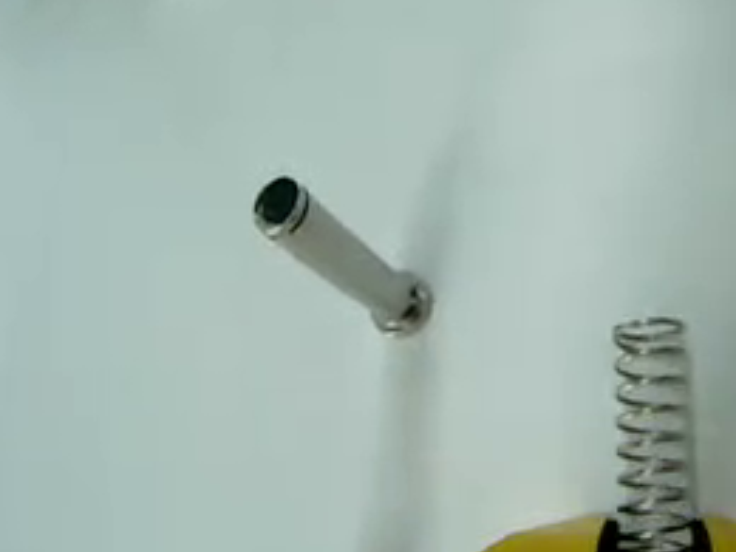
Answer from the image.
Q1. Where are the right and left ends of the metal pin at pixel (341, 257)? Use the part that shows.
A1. (426, 321) and (260, 191)

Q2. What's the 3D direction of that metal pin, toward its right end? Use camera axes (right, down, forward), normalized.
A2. (0.46, 0.34, 0.82)

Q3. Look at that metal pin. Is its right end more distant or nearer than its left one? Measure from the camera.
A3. more distant

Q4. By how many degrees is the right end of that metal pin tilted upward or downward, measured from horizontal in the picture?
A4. 38° downward

